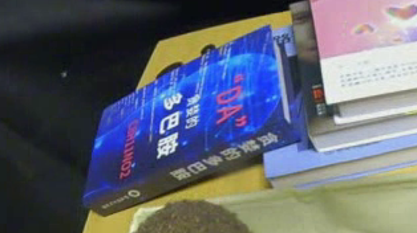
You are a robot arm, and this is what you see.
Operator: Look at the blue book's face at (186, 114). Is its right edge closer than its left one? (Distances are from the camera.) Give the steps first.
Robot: Normal (right, down, forward): (-0.58, -0.56, -0.59)
Result: Yes
